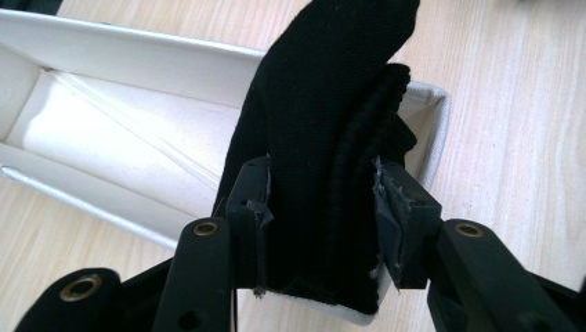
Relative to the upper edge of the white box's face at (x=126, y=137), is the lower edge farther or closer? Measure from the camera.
Closer
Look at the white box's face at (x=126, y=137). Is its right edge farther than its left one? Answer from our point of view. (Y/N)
N
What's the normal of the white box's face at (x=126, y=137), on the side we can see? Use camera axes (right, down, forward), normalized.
(-0.25, -0.19, -0.95)
